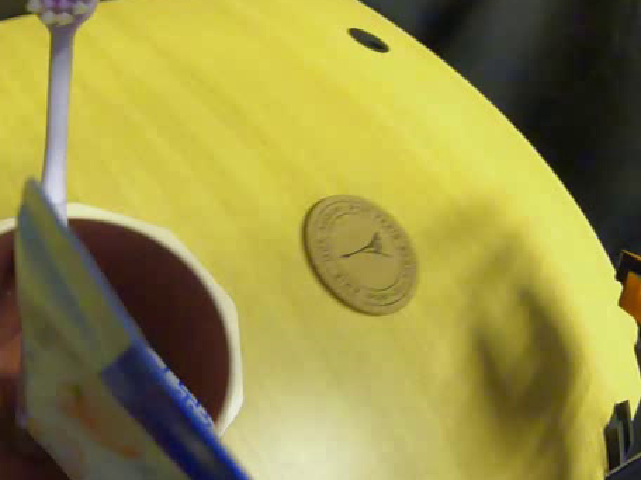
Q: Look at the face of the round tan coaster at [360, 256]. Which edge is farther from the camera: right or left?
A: right
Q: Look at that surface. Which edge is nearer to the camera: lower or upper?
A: lower
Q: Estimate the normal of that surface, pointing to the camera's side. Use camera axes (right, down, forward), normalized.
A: (0.51, -0.48, -0.72)
